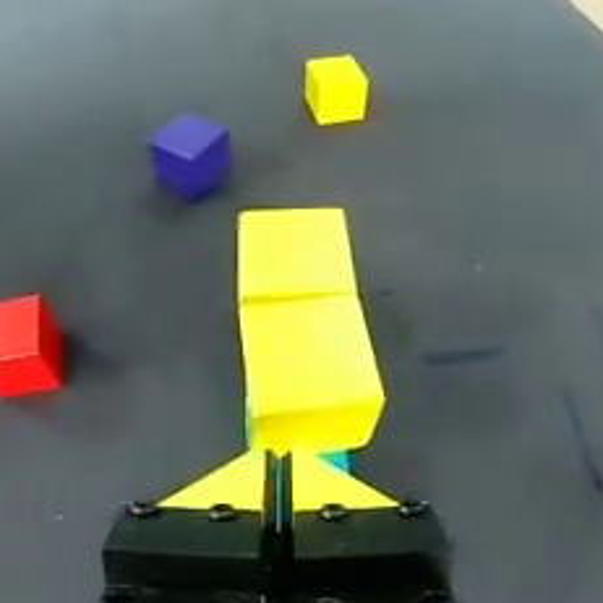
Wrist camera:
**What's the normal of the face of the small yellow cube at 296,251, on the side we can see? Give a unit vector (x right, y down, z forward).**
x=0.01, y=-0.58, z=-0.81

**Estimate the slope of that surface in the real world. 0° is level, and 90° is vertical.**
0 degrees.

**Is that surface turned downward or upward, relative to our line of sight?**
Upward.

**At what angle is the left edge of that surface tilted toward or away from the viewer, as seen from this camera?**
0 degrees.

